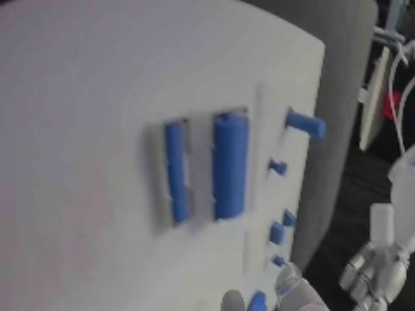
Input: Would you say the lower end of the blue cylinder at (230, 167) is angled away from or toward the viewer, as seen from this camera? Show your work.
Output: Ends: lower (231, 219); upper (229, 113)
Axis, upper to lower (right, down, forward): (0.08, 0.95, 0.29)
Result: Away.
